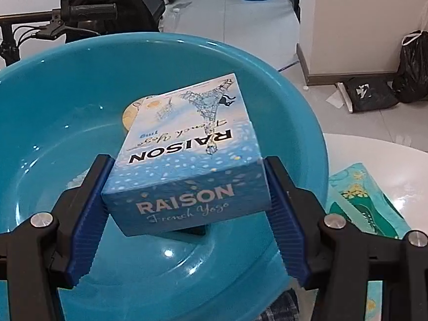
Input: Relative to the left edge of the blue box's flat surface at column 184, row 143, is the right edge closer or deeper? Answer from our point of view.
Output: closer
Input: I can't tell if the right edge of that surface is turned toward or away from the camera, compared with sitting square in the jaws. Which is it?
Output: toward
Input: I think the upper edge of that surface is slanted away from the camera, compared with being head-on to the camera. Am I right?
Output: yep
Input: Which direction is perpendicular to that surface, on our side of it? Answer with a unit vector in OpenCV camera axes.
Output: (-0.22, -0.79, -0.57)
